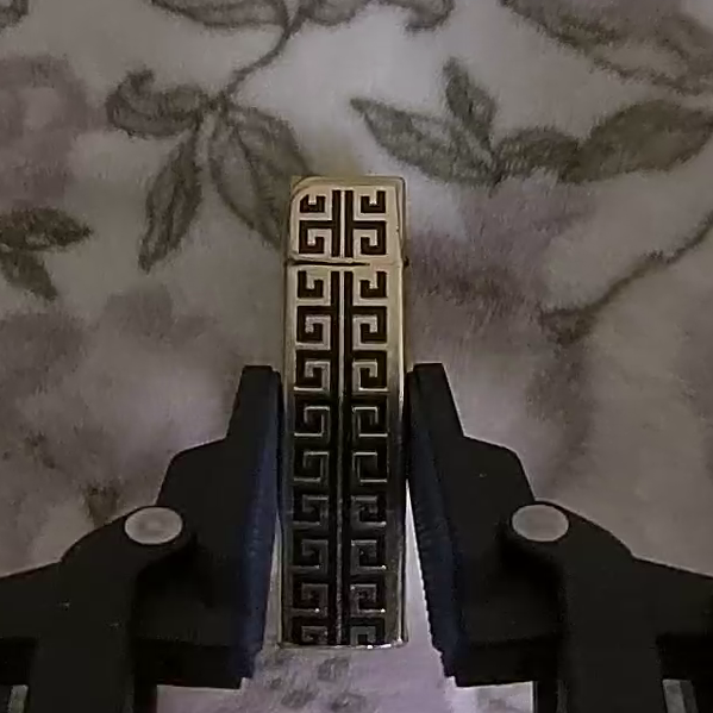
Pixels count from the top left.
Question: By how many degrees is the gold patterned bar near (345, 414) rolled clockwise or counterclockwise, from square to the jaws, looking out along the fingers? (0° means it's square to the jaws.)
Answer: clockwise by 3 degrees

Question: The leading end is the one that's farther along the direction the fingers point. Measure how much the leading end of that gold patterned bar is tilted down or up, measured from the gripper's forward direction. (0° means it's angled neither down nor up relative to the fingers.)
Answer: up by 55 degrees

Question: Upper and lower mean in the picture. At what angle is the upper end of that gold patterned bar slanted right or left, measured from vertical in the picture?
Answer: right by 2 degrees

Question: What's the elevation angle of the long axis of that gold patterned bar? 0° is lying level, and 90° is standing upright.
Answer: 2 degrees

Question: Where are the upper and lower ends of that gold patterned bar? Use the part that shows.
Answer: (353, 177) and (336, 649)

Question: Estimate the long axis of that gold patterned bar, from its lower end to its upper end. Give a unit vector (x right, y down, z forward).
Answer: (0.03, -0.99, 0.14)

